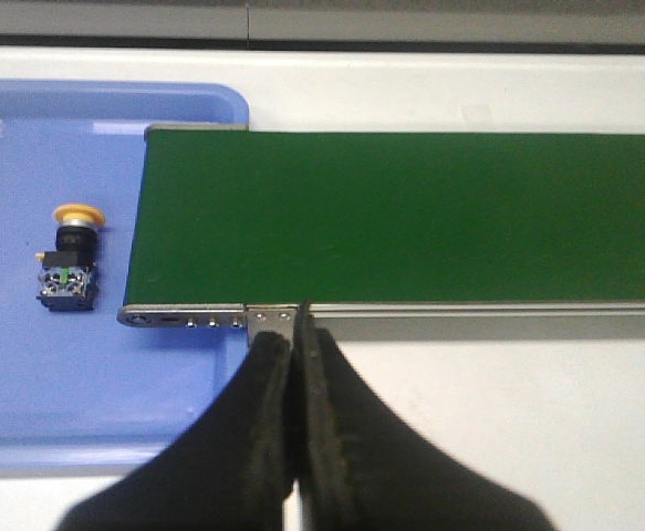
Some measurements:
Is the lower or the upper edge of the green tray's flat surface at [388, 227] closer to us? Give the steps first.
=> Normal (right, down, forward): [0.09, -0.48, -0.87]
Result: The lower edge.
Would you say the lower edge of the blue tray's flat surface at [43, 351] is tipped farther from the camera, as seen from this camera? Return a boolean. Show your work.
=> Normal (right, down, forward): [0.09, -0.48, -0.87]
Result: False
